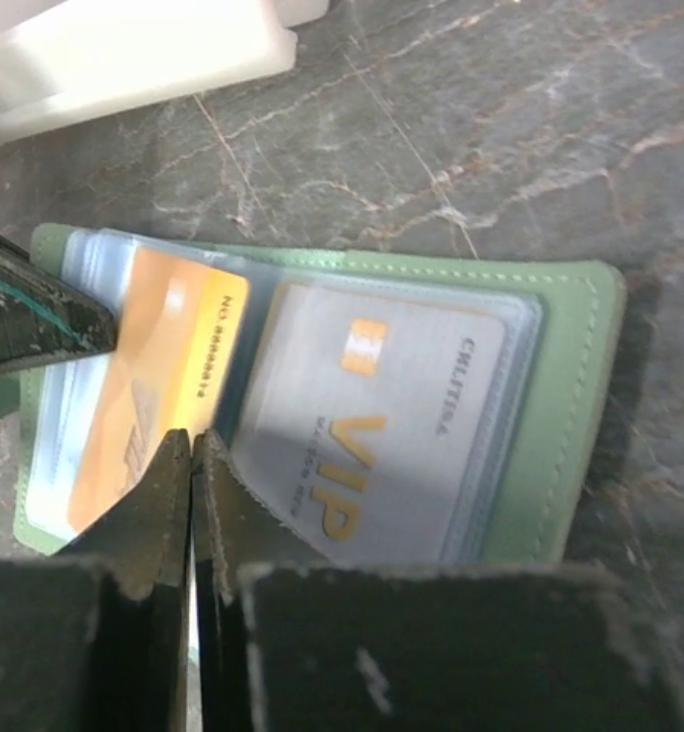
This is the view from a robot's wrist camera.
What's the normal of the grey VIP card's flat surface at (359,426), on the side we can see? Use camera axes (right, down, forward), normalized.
(-0.53, -0.18, -0.83)
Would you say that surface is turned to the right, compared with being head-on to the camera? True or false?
false
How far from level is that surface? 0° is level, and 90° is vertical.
4 degrees
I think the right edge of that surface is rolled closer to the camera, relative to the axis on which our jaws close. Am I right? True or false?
true
